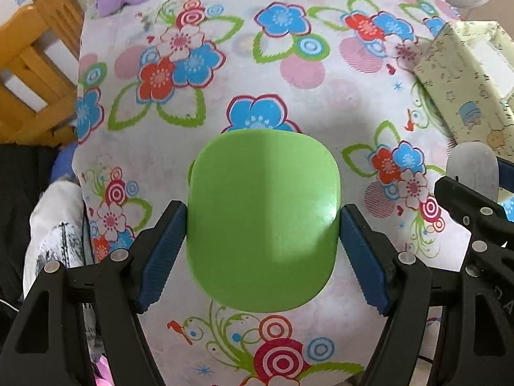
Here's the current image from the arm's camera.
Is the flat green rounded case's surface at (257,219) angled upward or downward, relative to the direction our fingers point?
Upward

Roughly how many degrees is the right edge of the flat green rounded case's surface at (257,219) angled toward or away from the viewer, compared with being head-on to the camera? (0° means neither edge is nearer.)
3 degrees toward the viewer

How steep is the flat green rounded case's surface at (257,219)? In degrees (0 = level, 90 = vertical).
9 degrees

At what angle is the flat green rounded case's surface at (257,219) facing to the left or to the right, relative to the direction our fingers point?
3 degrees to the left

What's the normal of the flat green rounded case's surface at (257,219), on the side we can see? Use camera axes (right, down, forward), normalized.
[-0.05, -0.04, -1.00]

